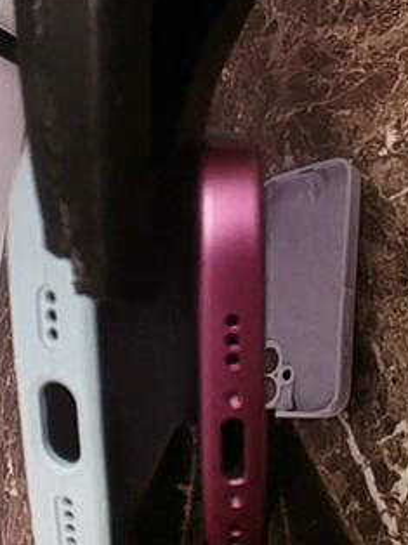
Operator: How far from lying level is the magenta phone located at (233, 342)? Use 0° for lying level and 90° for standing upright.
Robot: 22°
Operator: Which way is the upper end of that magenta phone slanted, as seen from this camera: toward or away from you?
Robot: toward
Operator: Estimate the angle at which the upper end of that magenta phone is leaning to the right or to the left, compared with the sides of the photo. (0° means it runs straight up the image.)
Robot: 0°
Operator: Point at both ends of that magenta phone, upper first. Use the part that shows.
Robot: (231, 141) and (234, 544)
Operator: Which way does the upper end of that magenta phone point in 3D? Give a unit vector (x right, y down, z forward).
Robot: [-0.01, -0.99, -0.15]
